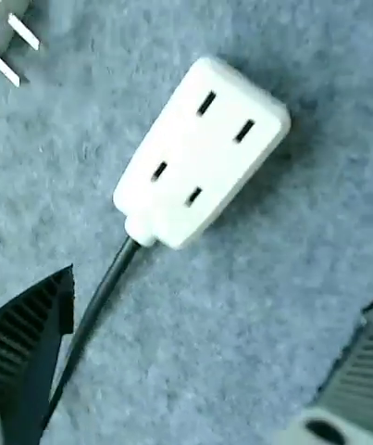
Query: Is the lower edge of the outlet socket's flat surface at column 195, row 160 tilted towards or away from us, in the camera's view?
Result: away
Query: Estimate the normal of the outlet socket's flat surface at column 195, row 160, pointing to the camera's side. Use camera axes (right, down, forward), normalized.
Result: [-0.23, 0.32, -0.92]
